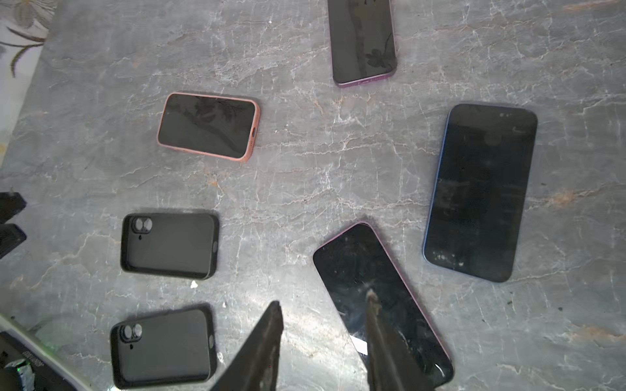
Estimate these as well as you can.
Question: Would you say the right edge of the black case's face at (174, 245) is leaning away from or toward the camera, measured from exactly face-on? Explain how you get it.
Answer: Normal (right, down, forward): [-0.30, -0.09, -0.95]
Result: toward the camera

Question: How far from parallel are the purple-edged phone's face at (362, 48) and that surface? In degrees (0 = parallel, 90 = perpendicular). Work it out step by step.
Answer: Normal (right, down, forward): [-0.32, -0.09, -0.94]
Other normal: [-0.30, -0.09, -0.95]
Result: 1 deg

